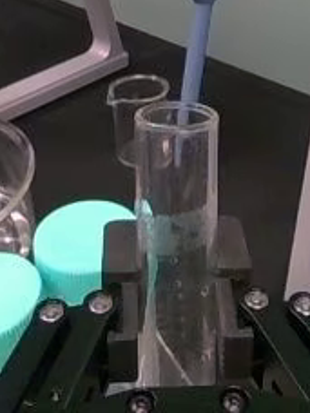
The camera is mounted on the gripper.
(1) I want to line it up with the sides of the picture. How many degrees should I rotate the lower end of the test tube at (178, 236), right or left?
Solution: turn it left by 1°
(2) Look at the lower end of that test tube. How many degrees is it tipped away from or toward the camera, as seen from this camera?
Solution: away from the camera by 23°
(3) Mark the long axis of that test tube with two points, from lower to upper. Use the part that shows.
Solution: (179, 385) and (176, 102)
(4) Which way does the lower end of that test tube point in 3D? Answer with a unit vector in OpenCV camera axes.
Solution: [0.01, 0.94, 0.35]
